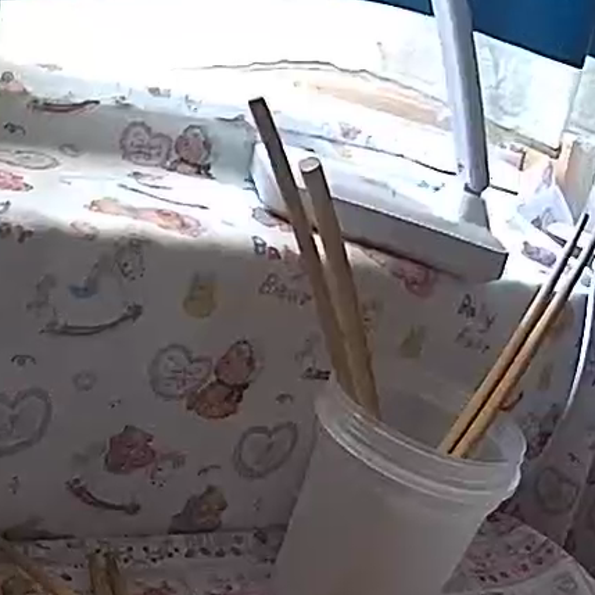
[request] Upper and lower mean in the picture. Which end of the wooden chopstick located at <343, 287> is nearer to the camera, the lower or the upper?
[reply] The upper end
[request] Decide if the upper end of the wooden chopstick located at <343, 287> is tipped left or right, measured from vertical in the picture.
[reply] Left
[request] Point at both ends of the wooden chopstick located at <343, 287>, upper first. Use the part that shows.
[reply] <308, 155> and <370, 420>
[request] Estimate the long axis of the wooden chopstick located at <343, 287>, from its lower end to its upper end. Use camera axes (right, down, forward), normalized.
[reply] [-0.22, -0.75, -0.63]
